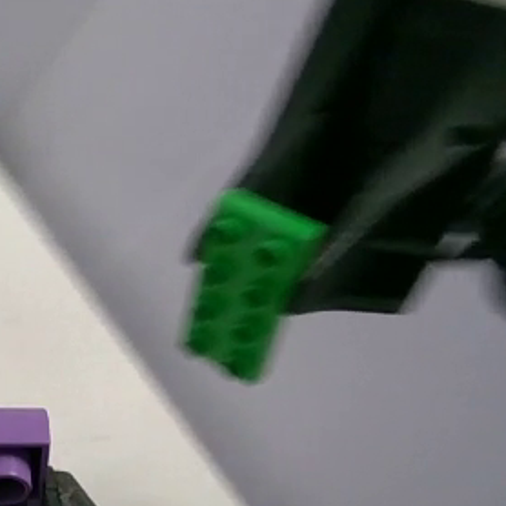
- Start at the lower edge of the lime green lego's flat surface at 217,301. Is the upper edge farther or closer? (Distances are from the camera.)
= Closer.
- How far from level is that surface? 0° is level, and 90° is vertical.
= 70 degrees.
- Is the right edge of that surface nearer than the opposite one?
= Yep.
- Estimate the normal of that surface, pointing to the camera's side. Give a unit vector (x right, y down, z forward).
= x=-0.39, y=0.42, z=-0.82
